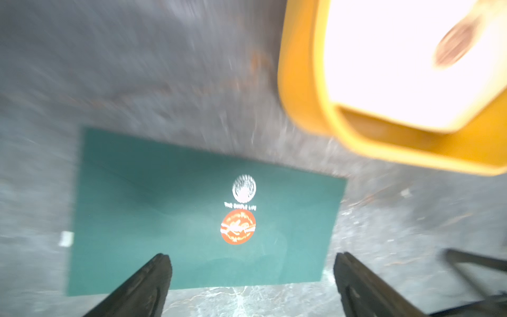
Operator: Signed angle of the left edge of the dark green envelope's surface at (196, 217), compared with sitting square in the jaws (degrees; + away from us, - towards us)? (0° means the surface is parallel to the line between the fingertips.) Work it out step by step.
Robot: Normal (right, down, forward): x=0.32, y=0.18, z=-0.93
Line between the fingertips: x=1.00, y=0.00, z=0.01
Result: -18
